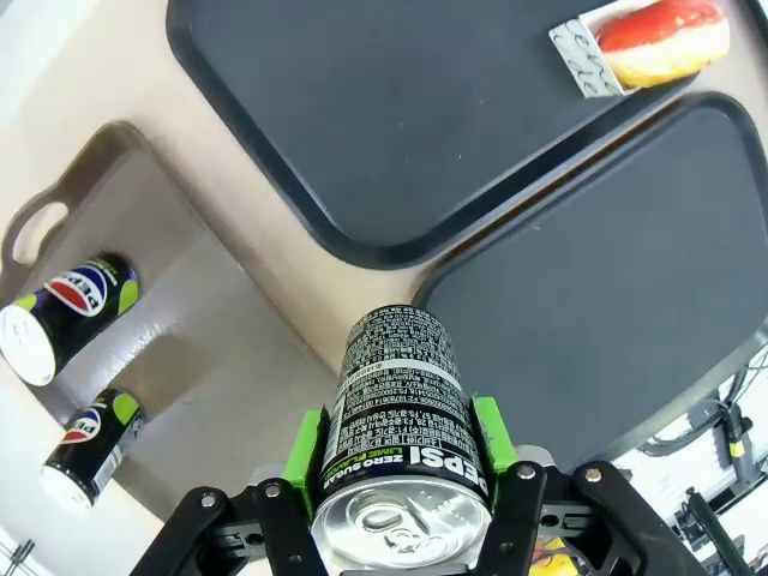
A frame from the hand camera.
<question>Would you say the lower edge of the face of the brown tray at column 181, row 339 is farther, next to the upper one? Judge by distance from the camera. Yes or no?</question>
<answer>yes</answer>
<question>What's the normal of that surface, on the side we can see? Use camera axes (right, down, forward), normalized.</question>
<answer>[0.00, 0.36, -0.93]</answer>
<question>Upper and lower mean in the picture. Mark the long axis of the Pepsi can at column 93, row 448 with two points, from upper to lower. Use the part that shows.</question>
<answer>column 130, row 394 and column 59, row 503</answer>
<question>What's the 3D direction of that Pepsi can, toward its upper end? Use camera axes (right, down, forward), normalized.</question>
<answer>[0.01, -0.43, 0.90]</answer>
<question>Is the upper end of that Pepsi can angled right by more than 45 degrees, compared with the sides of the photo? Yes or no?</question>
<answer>no</answer>
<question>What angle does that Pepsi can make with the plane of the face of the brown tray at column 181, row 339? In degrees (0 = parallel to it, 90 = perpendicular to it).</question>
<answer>86 degrees</answer>
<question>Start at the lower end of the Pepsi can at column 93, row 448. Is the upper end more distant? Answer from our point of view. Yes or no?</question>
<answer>yes</answer>
